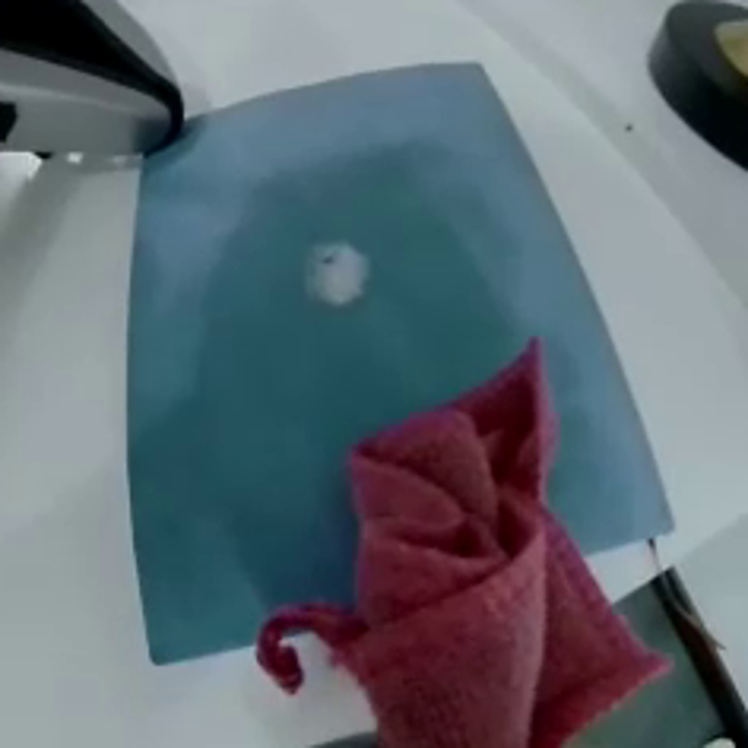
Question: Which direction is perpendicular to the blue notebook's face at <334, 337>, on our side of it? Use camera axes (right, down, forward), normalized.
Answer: (-0.11, -0.46, -0.88)

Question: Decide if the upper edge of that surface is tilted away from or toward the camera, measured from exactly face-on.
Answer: away from the camera

